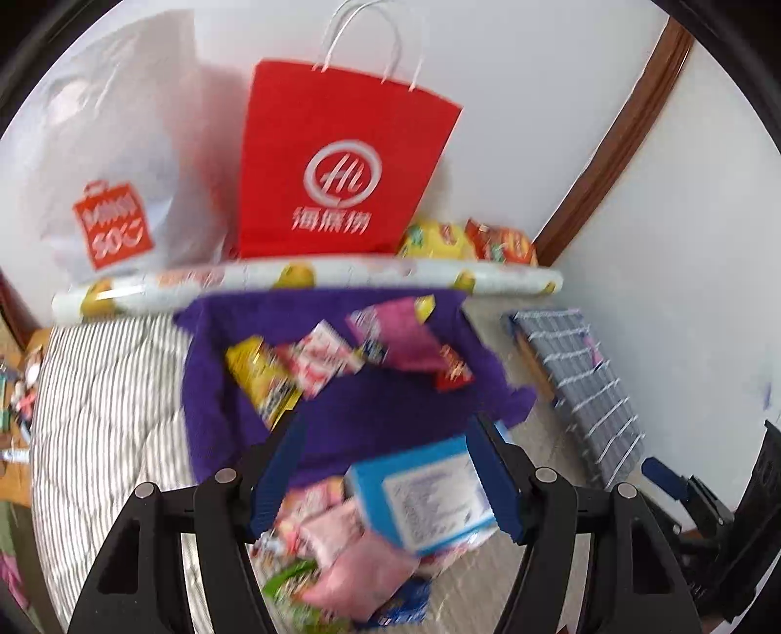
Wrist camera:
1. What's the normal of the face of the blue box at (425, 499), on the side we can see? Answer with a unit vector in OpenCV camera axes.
x=0.32, y=-0.63, z=-0.71
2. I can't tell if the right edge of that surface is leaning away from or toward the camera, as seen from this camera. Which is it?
Away.
